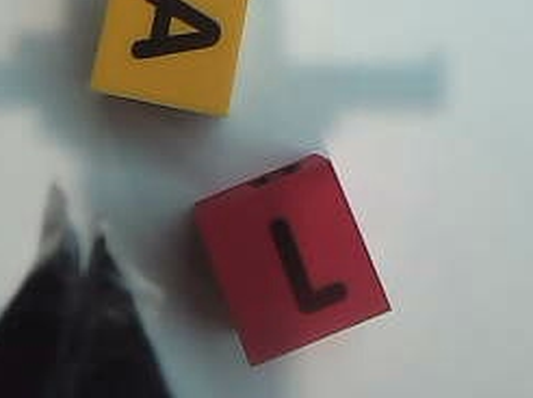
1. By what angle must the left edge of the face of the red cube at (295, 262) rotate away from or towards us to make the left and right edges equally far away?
Turn it away from us by 4°.
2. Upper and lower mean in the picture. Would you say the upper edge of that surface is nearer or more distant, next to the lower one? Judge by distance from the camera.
Nearer.
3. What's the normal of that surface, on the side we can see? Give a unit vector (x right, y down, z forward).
[0.04, 0.09, -1.00]
